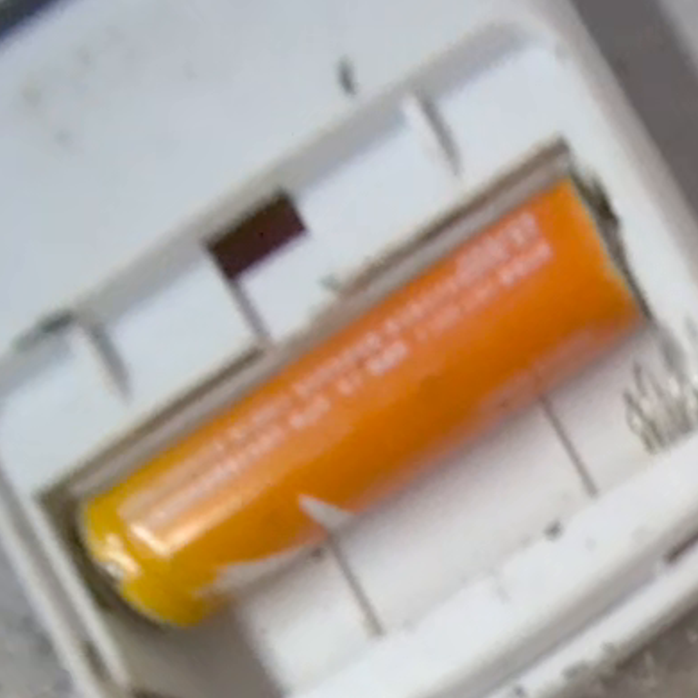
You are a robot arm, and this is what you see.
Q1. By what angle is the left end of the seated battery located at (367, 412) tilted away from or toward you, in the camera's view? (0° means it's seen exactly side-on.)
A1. 10° away

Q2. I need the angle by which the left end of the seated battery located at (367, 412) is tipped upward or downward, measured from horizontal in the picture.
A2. 34° down

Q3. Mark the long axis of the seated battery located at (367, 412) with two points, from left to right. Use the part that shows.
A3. (108, 584) and (612, 250)

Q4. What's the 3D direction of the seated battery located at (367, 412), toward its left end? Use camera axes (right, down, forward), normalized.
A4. x=-0.82, y=0.55, z=0.16

